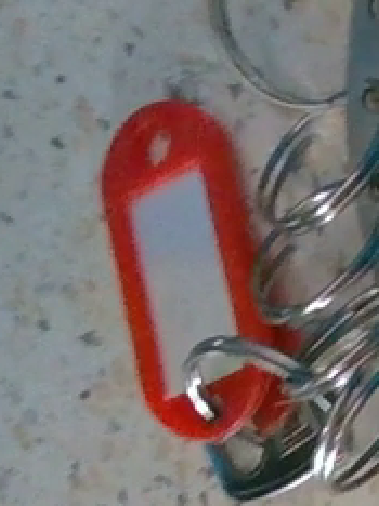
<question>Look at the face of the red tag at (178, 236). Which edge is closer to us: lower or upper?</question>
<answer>the lower edge</answer>
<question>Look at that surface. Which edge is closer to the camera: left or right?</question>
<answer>the right edge</answer>
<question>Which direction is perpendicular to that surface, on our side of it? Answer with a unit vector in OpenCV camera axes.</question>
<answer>[-0.66, -0.14, -0.74]</answer>
